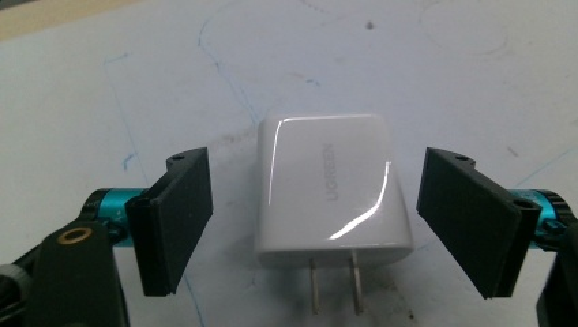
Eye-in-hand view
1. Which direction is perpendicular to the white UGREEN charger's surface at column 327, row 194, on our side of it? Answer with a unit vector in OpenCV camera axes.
(-0.01, -0.49, -0.87)
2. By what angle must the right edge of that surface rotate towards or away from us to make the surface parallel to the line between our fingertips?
0 degrees
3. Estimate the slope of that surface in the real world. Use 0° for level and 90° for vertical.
1 degree
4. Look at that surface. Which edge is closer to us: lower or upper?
lower
